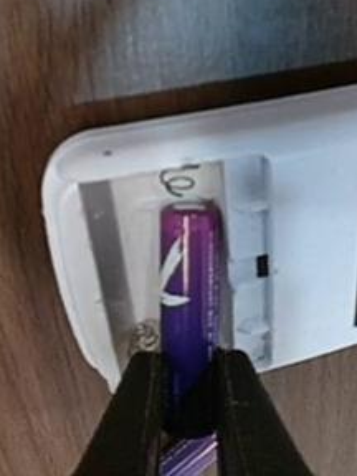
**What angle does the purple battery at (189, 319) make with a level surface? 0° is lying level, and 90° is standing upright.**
16 deg

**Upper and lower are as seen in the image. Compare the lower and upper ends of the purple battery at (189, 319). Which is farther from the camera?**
lower

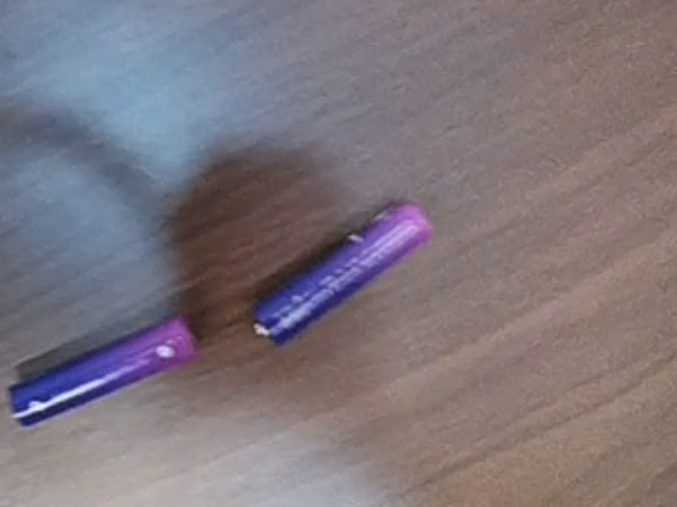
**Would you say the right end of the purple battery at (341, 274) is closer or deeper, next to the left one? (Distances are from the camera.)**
deeper

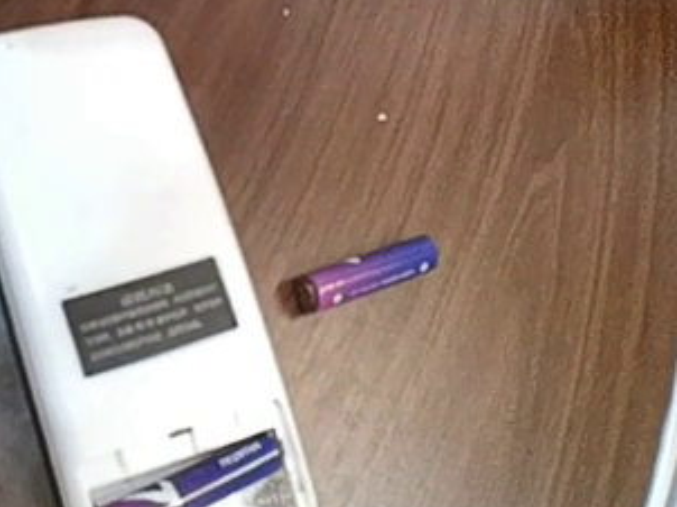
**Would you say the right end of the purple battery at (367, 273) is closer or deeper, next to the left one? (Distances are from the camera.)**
deeper

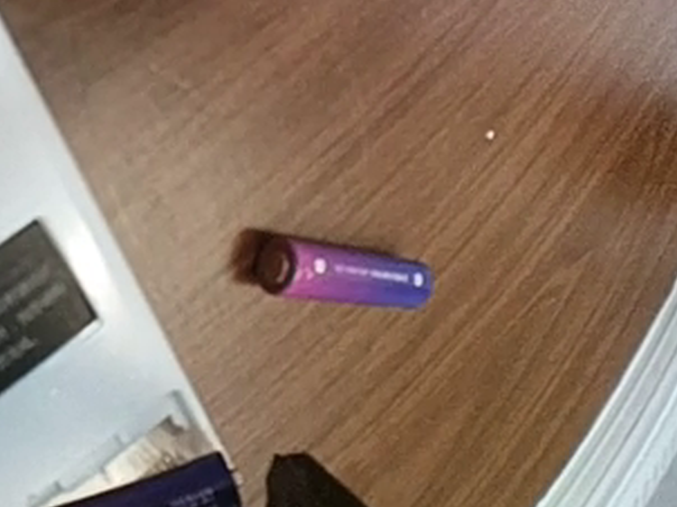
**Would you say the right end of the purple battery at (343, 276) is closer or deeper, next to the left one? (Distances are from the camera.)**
deeper

